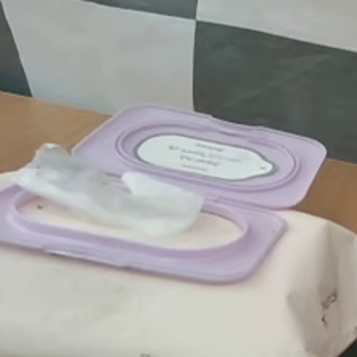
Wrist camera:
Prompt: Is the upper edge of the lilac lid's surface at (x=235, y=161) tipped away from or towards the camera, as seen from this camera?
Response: away from the camera

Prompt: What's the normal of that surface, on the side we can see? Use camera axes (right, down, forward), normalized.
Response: [-0.06, -0.82, -0.56]

